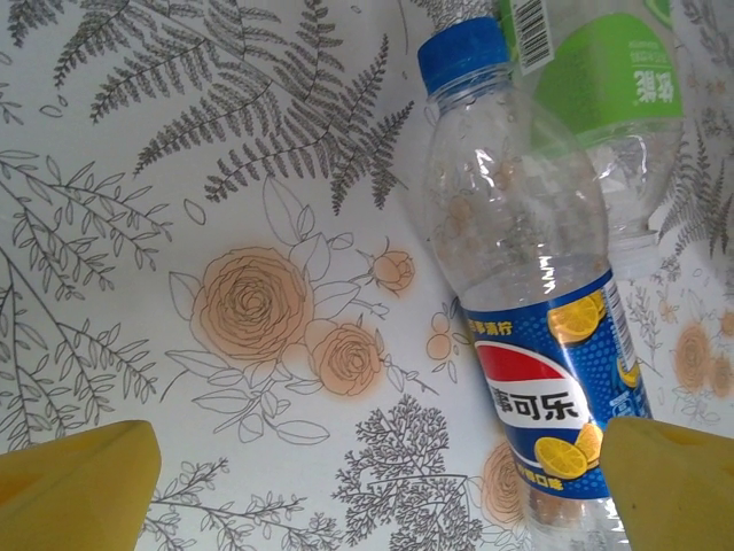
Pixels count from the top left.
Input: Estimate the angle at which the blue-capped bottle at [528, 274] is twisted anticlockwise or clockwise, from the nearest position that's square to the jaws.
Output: 15 degrees anticlockwise
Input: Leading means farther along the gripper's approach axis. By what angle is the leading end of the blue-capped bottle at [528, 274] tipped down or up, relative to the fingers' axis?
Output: 67 degrees up
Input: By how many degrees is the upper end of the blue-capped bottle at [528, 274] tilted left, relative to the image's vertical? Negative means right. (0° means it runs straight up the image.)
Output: 14
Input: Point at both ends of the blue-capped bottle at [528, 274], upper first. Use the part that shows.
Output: [462, 22] and [596, 549]
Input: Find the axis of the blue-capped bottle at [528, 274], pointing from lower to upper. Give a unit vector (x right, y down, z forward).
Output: [-0.26, -0.96, -0.04]
